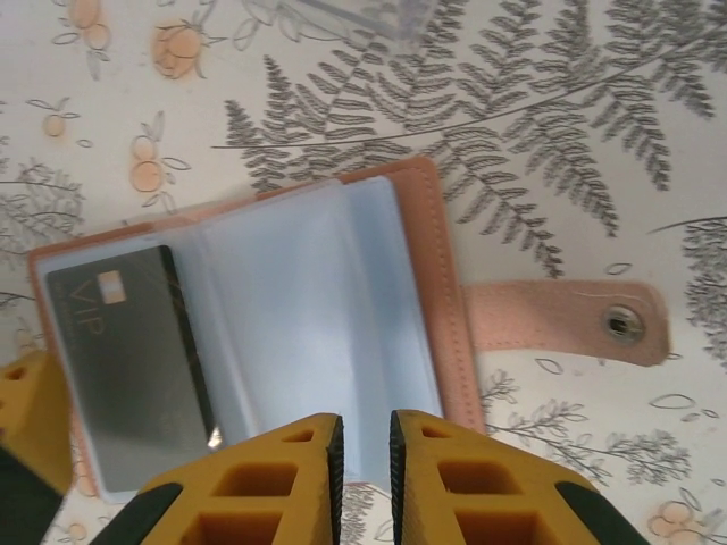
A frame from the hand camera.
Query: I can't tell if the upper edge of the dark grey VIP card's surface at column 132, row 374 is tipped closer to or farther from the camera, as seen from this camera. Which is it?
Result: Closer.
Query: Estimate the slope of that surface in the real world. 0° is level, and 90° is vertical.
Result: 1°.
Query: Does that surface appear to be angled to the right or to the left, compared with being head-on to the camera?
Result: Left.
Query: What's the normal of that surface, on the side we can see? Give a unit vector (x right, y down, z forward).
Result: (-0.21, 0.16, -0.96)
